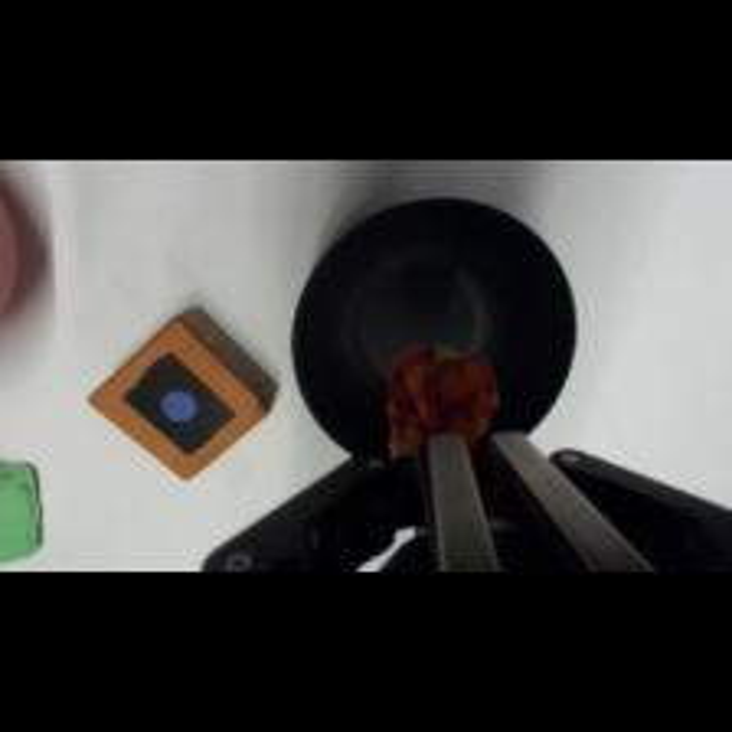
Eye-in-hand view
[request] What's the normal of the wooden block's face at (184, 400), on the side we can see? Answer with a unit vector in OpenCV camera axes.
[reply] [0.05, 0.29, -0.95]
